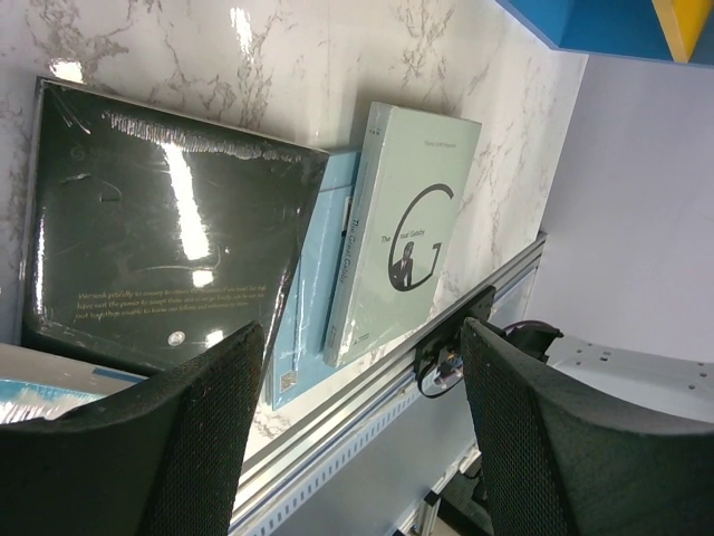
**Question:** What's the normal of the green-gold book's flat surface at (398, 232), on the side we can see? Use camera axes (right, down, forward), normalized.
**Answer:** x=0.74, y=0.38, z=-0.55

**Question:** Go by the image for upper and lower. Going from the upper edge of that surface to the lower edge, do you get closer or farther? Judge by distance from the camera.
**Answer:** Farther.

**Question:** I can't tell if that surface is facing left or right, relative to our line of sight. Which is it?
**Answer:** Right.

